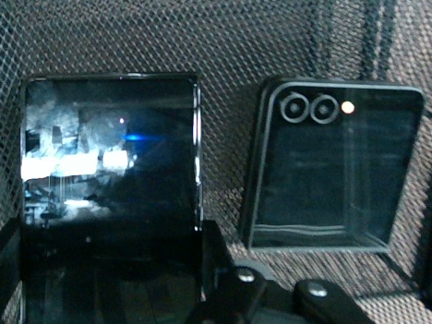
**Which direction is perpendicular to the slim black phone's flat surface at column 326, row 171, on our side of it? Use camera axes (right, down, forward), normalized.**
(0.24, 0.41, -0.88)

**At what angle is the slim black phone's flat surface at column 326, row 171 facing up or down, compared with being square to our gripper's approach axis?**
9 deg down

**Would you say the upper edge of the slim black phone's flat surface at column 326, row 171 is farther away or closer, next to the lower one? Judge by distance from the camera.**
Closer

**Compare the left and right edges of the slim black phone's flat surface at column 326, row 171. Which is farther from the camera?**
Right

